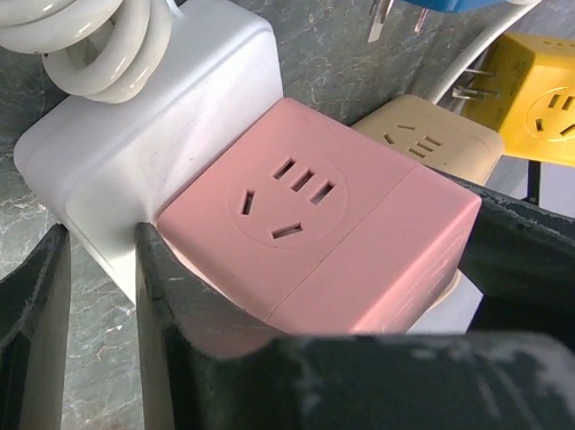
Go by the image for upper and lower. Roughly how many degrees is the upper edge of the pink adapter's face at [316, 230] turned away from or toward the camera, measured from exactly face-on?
away by 22°
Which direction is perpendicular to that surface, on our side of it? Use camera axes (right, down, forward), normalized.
(0.12, -0.40, -0.91)
